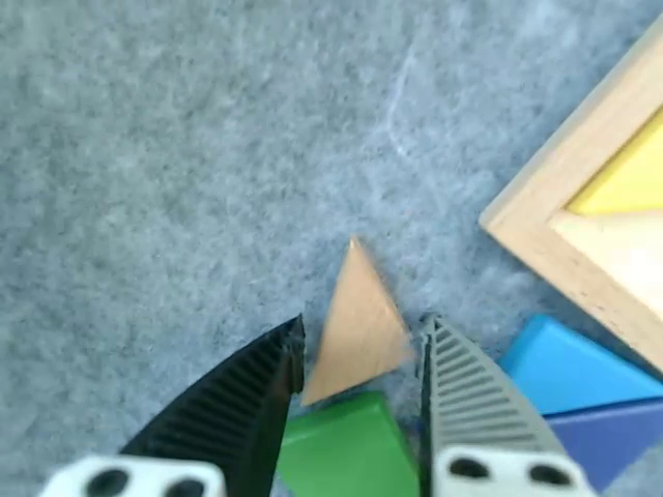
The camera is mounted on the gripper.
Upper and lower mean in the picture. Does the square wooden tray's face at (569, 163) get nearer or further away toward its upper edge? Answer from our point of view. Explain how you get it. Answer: Normal (right, down, forward): (-0.06, 0.40, -0.91)
Result: nearer
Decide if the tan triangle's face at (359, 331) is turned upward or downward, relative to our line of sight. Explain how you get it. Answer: Normal (right, down, forward): (-0.15, 0.28, -0.95)
Result: downward
